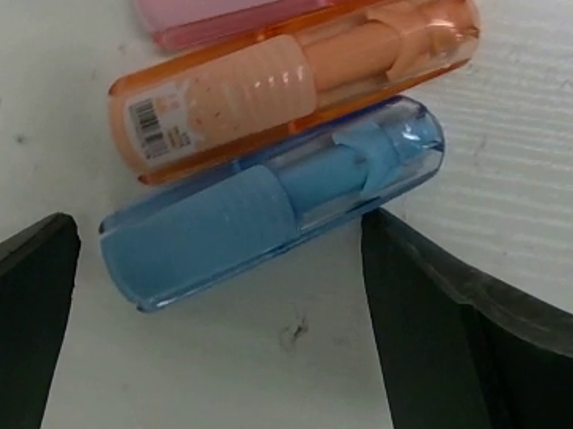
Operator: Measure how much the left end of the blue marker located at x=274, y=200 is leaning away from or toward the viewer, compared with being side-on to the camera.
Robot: away by 8°
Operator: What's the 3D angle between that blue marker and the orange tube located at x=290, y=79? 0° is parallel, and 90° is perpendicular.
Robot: 6°
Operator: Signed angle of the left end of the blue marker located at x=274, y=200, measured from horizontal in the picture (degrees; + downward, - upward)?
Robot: 24
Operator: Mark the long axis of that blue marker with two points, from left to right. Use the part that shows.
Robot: x=110, y=273 and x=440, y=127
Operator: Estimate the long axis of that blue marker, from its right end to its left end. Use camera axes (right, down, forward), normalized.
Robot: [-0.91, 0.40, 0.11]
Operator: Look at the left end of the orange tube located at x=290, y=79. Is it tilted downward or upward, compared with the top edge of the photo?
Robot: down
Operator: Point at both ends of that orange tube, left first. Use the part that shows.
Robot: x=116, y=146 and x=475, y=8
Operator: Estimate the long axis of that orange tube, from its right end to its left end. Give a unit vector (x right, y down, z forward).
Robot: [-0.93, 0.32, 0.17]
